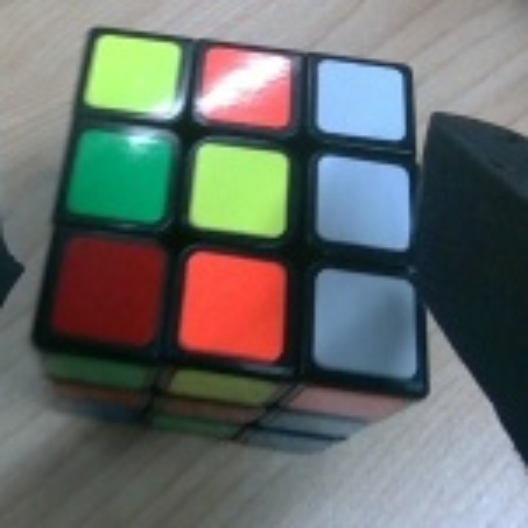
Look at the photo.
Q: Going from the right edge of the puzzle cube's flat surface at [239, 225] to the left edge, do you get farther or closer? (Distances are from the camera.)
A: closer
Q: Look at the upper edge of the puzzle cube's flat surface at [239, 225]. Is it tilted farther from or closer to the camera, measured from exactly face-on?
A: farther
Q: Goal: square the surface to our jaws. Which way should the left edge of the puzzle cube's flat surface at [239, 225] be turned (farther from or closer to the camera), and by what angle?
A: turn it farther from the camera by 2 deg
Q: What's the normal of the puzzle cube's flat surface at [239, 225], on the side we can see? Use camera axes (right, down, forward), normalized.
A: (0.18, -0.33, -0.93)
